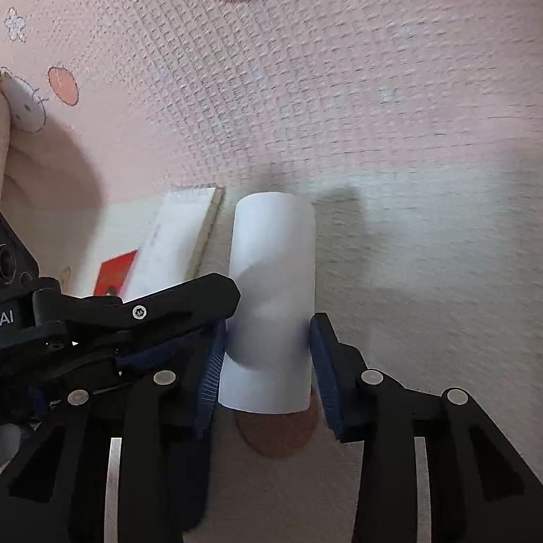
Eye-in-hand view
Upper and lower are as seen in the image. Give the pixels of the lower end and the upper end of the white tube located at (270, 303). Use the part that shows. (264, 413) and (275, 192)
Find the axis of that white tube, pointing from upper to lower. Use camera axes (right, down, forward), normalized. (-0.04, 0.96, -0.26)
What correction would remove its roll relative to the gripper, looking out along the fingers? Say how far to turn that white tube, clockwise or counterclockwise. Turn it counterclockwise by 3°
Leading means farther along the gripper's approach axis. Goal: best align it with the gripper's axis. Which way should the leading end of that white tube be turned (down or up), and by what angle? Turn it down by 54°
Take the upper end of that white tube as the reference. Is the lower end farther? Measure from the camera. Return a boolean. False
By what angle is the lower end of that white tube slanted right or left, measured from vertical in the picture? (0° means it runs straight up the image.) Left by 3°
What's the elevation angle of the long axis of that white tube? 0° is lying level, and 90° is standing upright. 5°
